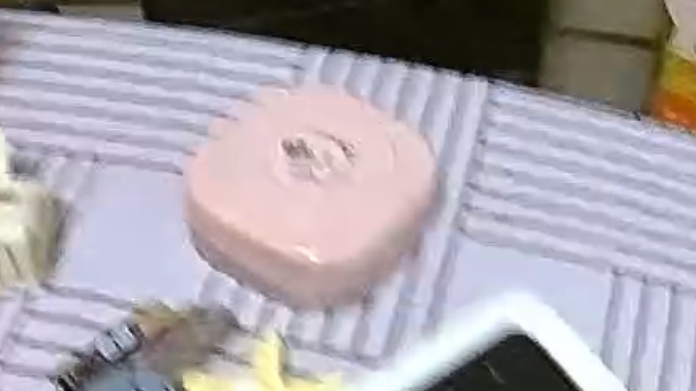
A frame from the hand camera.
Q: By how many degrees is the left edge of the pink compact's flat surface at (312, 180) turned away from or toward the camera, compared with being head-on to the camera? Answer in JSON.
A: {"direction": "none", "degrees": 0}
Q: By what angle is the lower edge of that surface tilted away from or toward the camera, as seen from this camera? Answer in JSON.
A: {"direction": "toward", "degrees": 40}
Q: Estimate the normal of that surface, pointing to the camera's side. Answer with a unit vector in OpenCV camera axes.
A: [0.03, -0.64, -0.77]
